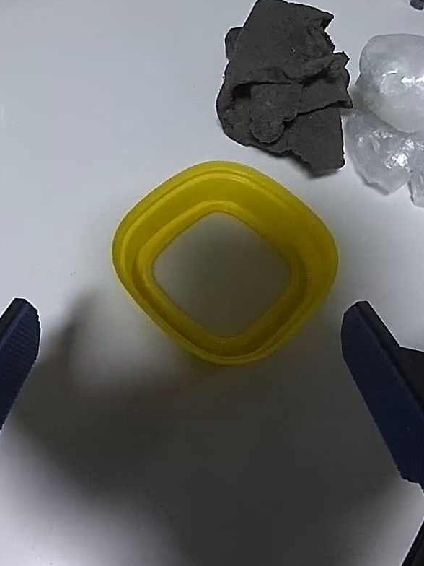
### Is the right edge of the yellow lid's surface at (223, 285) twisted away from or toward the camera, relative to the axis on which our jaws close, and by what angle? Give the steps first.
Normal (right, down, forward): [0.12, -0.41, -0.90]
Line between the fingertips: [1.00, 0.00, 0.06]
Result: away by 4 degrees

